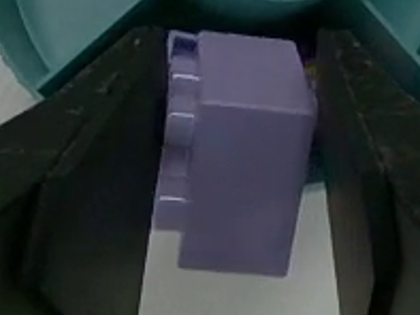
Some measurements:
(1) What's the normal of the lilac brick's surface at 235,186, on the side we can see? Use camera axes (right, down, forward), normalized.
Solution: [0.00, 0.51, -0.86]
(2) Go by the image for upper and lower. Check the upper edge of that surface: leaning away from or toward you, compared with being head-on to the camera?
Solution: toward
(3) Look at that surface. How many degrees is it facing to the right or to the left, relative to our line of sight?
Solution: right by 2 degrees
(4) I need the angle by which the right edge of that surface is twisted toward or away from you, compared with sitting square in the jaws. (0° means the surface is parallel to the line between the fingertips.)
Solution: away by 4 degrees
